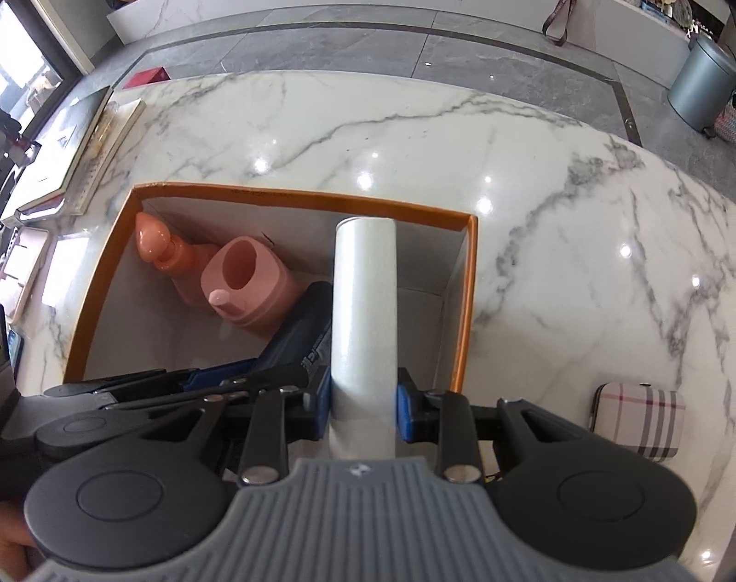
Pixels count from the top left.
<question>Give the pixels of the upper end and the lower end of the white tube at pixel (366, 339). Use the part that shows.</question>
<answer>(372, 216) and (360, 460)</answer>
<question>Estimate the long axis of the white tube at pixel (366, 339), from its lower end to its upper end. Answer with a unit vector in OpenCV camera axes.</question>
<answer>[0.05, -0.97, 0.22]</answer>
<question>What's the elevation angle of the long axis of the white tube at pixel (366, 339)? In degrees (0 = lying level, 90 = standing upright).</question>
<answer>6 deg</answer>
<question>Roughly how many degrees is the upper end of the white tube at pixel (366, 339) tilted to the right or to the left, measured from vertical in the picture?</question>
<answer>3 deg to the right</answer>
